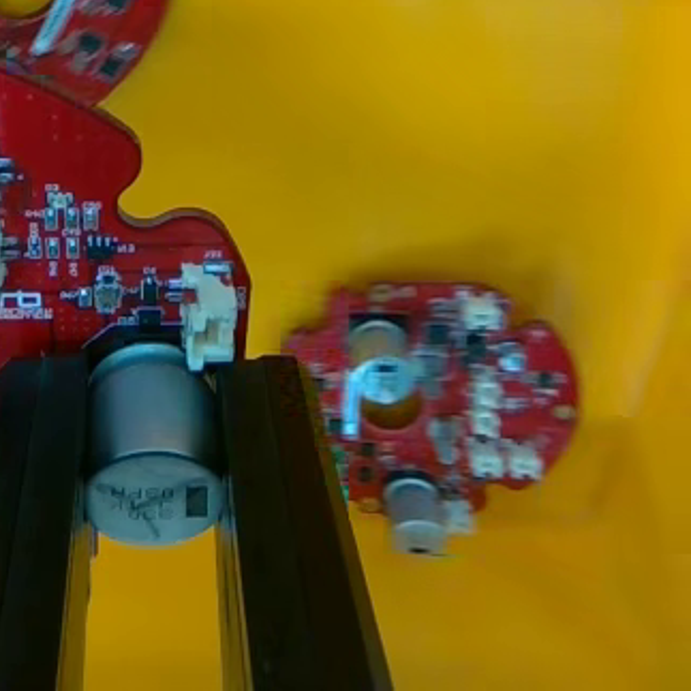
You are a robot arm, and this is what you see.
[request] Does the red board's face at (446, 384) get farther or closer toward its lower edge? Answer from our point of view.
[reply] Farther.
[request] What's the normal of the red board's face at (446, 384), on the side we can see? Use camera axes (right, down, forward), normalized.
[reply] [0.03, 0.68, -0.73]
